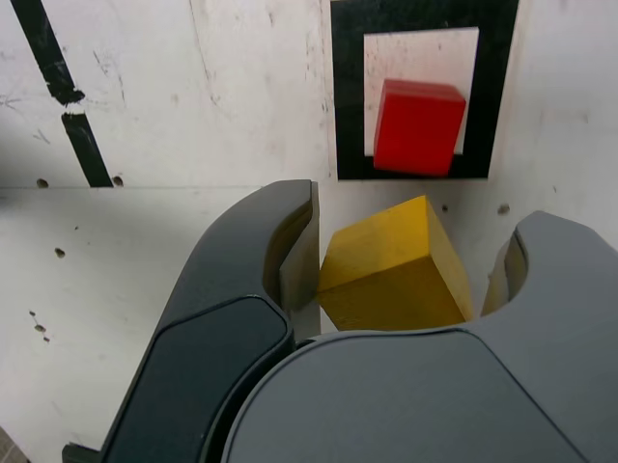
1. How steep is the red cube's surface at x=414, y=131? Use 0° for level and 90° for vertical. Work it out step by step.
Normal (right, down, forward): [-0.19, 0.53, -0.83]
Up: [-0.14, 0.52, -0.85]
Result: 3°
